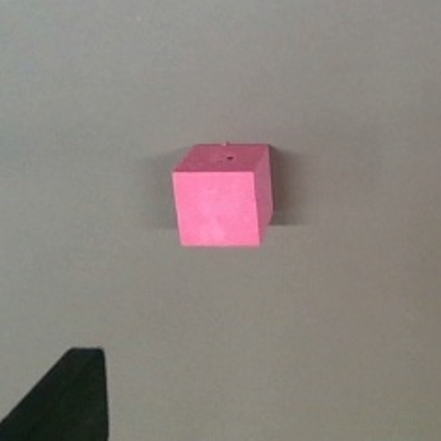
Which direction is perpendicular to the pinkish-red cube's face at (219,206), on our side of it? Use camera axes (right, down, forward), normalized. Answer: x=-0.24, y=0.41, z=-0.88
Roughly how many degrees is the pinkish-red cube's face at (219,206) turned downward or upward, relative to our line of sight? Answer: 24° down
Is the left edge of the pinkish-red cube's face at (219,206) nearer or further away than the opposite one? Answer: further away
